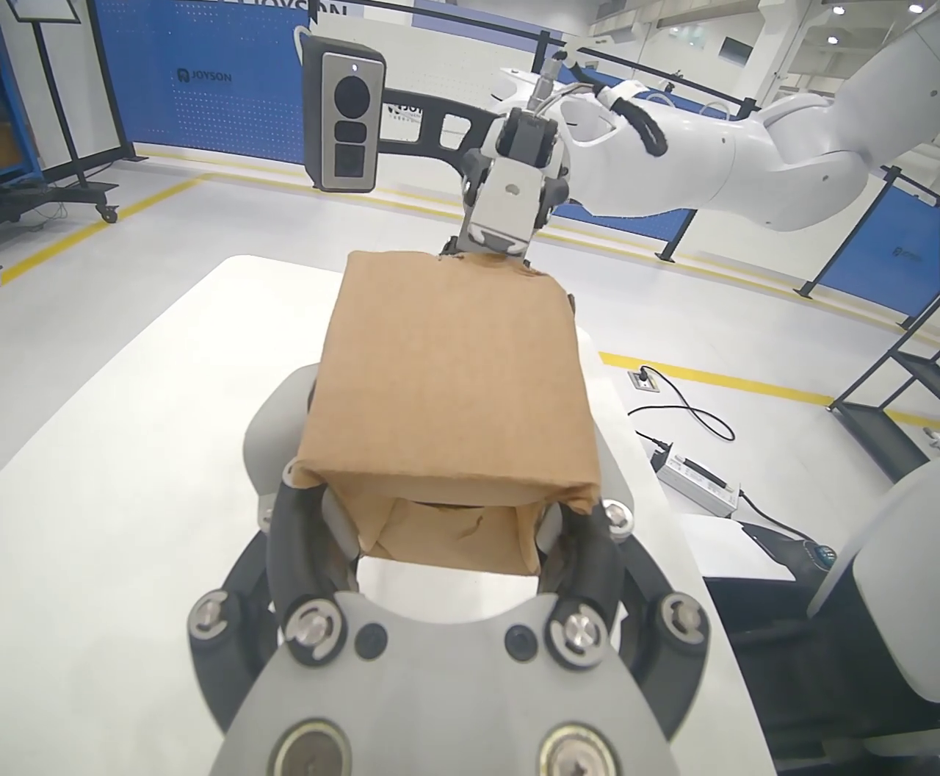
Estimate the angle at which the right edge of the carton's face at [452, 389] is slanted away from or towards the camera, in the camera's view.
3° away.

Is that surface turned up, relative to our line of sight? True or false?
True.

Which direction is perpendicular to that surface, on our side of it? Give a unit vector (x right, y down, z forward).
[0.08, -0.56, -0.83]

